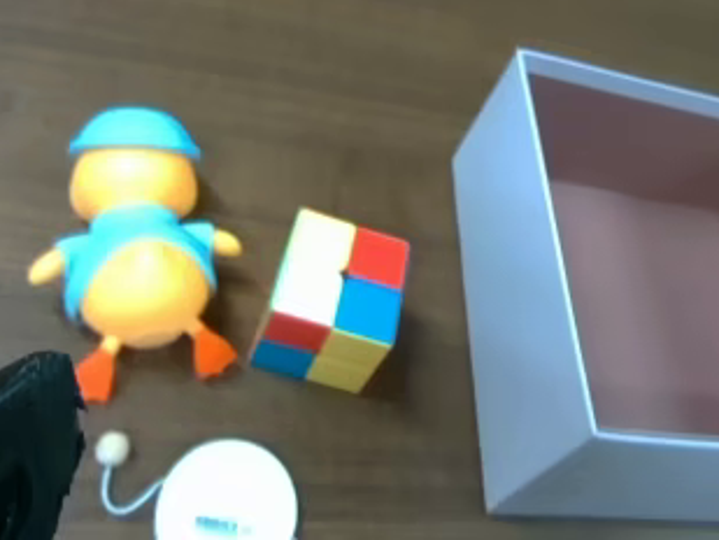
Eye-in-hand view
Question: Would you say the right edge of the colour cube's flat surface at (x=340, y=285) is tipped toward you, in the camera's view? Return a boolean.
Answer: false

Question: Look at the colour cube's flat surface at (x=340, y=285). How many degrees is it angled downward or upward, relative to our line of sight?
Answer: up by 29°

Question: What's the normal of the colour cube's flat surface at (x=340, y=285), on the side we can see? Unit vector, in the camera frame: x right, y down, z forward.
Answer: x=0.28, y=-0.48, z=-0.83

